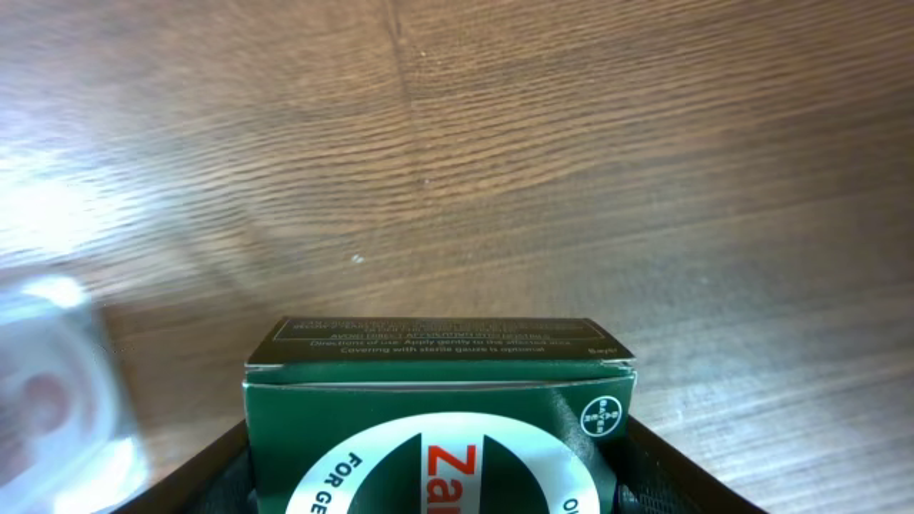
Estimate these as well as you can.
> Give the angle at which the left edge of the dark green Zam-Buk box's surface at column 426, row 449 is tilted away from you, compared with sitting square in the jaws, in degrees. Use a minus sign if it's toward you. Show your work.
Normal (right, down, forward): (0.07, 0.26, -0.96)
Line between the fingertips: (1.00, 0.01, 0.00)
Result: -4
